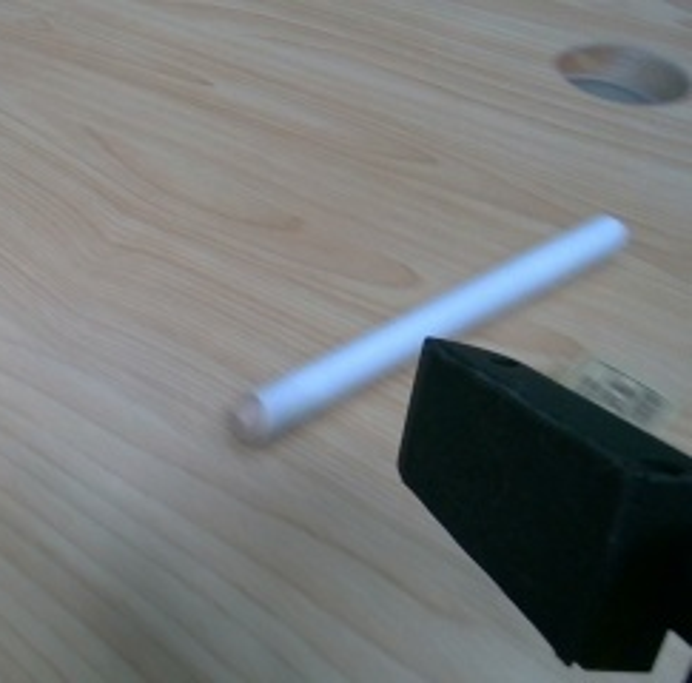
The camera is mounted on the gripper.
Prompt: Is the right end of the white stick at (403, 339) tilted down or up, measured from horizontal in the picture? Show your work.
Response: Ends: right (622, 226); left (232, 428)
Result: Up.

